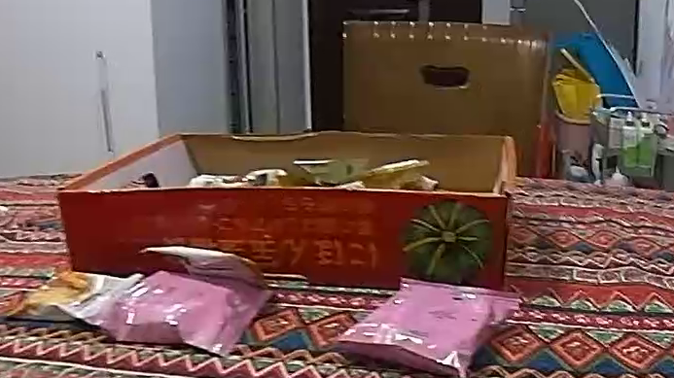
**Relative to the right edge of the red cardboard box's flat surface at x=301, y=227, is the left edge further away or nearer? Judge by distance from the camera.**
further away

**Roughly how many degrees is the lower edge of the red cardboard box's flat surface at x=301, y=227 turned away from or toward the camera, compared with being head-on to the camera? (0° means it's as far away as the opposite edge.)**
19 degrees away from the camera

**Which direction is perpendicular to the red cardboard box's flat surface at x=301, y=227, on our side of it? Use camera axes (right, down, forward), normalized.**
(-0.22, 0.27, -0.94)

